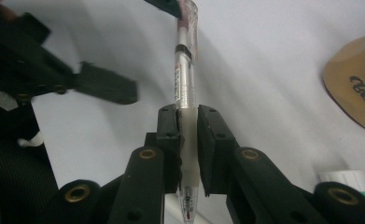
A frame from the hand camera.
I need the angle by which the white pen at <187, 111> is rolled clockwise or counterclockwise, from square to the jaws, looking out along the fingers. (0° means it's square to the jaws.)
0 degrees
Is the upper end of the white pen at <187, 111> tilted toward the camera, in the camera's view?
no
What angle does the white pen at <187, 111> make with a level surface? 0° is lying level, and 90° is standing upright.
2 degrees
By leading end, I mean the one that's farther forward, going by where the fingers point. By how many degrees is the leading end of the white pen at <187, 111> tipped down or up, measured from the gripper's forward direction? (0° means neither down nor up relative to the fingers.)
56 degrees up
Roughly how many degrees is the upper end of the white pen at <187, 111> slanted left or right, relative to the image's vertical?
2 degrees left
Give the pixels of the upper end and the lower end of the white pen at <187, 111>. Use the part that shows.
<184, 0> and <190, 223>
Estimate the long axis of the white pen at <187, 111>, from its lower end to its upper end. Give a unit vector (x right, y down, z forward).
[-0.02, -0.96, 0.28]
